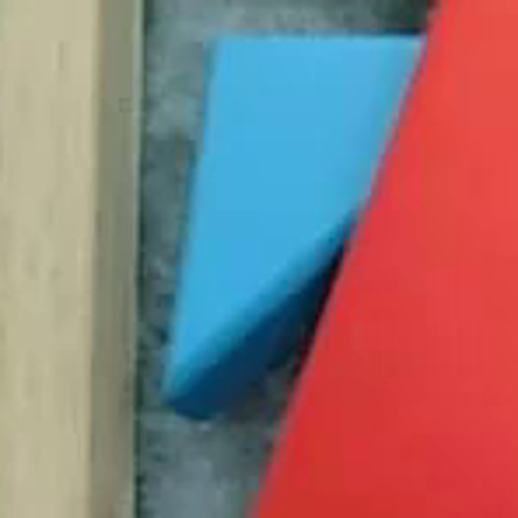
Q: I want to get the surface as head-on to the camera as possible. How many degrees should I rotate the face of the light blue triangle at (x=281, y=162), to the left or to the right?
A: turn it 24 degrees right
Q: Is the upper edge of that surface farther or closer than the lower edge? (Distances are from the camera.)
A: farther
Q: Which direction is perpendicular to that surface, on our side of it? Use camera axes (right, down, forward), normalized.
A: x=-0.40, y=-0.31, z=-0.86
